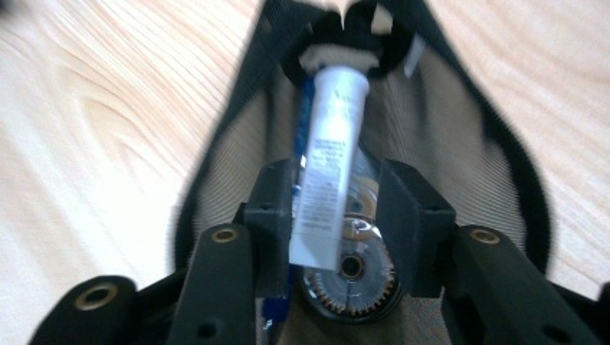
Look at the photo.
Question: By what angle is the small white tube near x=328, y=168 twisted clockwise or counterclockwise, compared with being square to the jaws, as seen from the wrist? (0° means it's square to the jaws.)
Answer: CW by 13 deg

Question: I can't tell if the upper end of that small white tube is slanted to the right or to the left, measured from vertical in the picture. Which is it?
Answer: right

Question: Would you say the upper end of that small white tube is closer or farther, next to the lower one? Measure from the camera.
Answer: farther

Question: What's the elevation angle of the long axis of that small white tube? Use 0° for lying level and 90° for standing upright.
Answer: 1 deg

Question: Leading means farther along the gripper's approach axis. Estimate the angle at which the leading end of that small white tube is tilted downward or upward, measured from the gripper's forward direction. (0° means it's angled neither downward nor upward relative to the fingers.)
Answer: up by 56 deg

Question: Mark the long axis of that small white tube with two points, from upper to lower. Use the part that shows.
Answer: x=346, y=67 and x=311, y=267

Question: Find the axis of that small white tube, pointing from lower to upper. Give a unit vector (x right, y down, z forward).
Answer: x=0.19, y=-0.95, z=0.27

